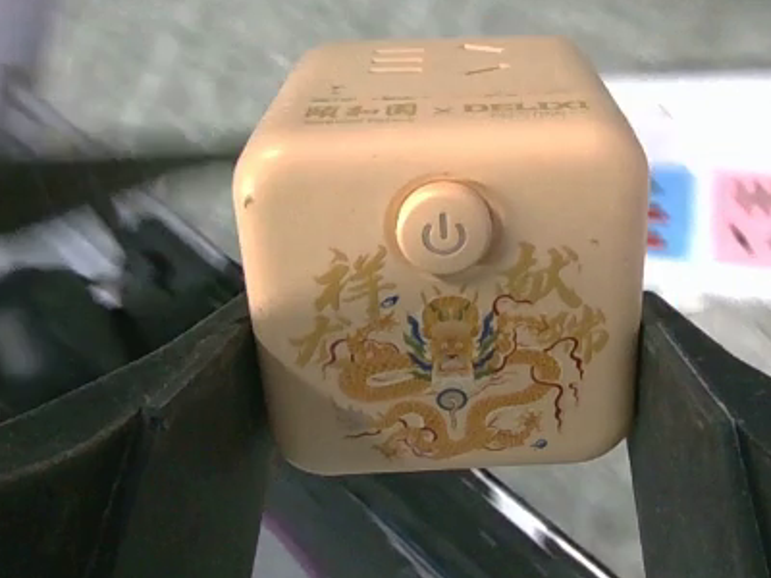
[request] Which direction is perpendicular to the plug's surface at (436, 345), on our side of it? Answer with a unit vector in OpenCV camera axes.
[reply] [-0.05, 0.47, -0.88]
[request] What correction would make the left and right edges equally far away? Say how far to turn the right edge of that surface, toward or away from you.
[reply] 0 degrees
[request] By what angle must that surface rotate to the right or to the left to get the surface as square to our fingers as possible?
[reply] Turn it to the left by 5 degrees
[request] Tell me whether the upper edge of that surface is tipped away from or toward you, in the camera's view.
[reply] Toward me
